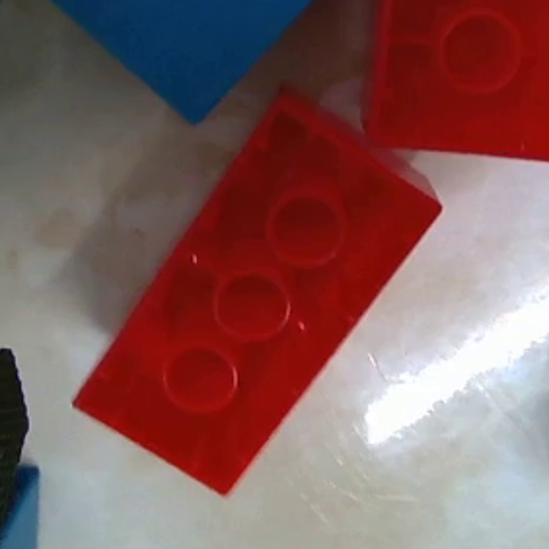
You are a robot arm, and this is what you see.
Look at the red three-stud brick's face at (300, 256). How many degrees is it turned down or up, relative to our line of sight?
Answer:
23 degrees down
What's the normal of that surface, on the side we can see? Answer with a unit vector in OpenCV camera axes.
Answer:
x=-0.04, y=0.40, z=-0.91
